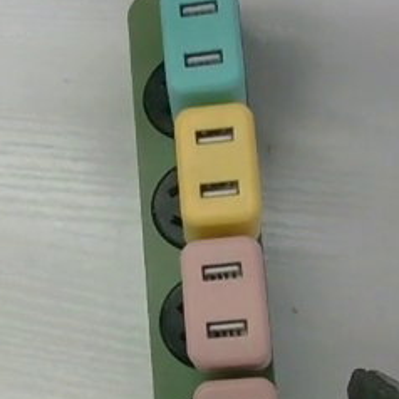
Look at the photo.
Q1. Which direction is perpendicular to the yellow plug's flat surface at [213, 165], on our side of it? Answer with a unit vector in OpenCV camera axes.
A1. (-0.04, -0.28, -0.96)

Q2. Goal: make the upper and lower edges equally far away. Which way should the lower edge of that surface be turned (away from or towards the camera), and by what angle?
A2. Turn it away from the camera by 19°

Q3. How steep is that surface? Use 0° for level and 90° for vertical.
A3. 1°

